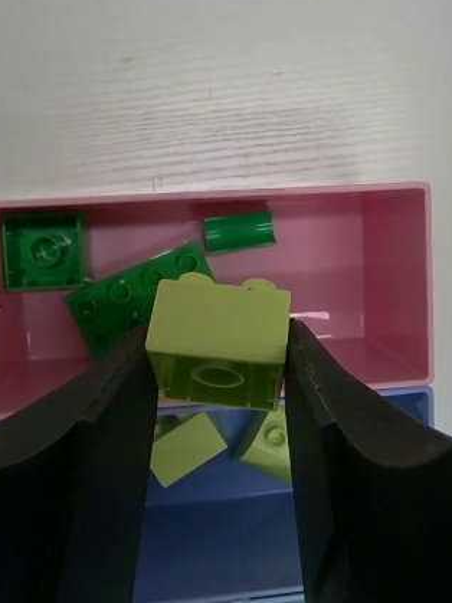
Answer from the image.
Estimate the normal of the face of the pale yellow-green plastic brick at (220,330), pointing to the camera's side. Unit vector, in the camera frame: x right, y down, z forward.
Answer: [0.01, -0.54, -0.84]
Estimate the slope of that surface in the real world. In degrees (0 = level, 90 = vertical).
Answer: 41°
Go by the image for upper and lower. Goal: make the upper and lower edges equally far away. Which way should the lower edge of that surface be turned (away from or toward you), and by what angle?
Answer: turn it away from me by 30°
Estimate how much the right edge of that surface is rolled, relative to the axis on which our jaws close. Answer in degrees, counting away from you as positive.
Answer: 2
